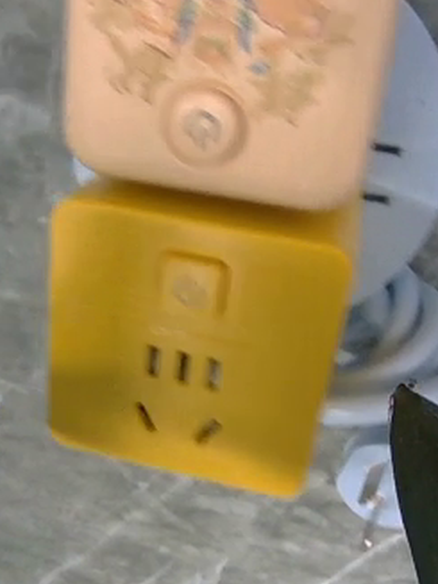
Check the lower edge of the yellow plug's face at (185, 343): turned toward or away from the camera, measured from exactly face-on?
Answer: Away
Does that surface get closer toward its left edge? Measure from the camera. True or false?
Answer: False
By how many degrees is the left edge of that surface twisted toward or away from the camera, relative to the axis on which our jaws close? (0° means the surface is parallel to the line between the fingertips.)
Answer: Away by 10 degrees
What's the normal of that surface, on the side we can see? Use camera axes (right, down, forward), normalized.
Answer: x=-0.17, y=0.39, z=-0.91
